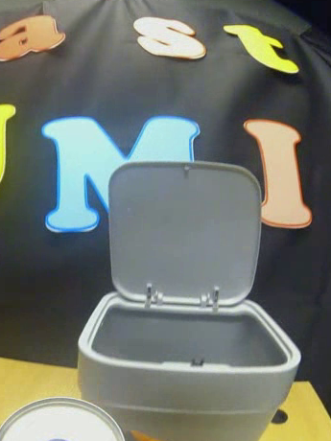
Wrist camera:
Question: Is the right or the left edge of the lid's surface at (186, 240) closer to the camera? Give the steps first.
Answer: Normal (right, down, forward): [0.18, 0.13, -0.97]
Result: Left

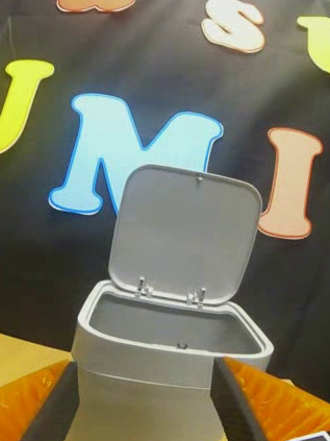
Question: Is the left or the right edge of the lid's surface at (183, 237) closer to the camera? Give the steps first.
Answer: Normal (right, down, forward): [0.17, 0.20, -0.97]
Result: Left

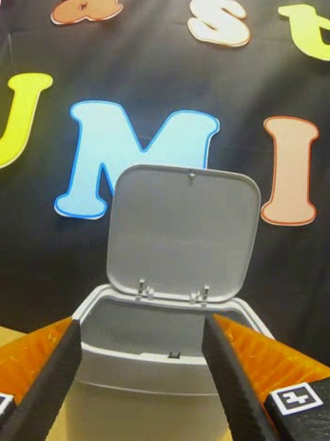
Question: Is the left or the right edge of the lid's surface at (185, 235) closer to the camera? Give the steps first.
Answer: Normal (right, down, forward): [0.12, 0.20, -0.97]
Result: Left

